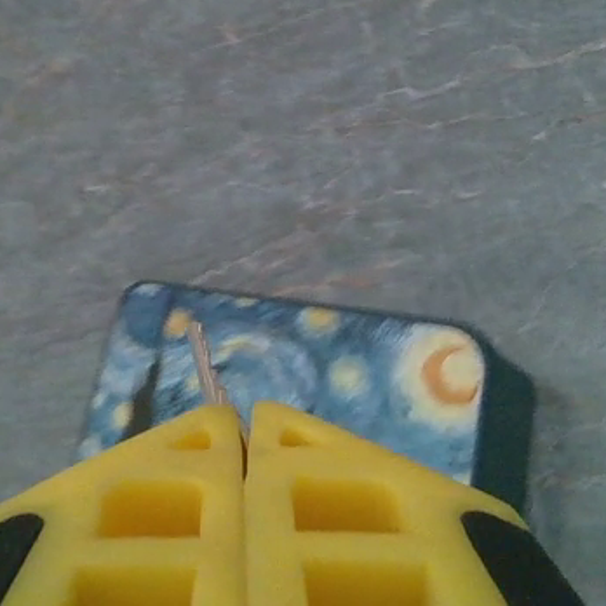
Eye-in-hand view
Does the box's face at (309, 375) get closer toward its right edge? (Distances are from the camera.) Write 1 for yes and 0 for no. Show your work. Normal (right, down, forward): x=-0.48, y=-0.21, z=-0.85
Result: 1
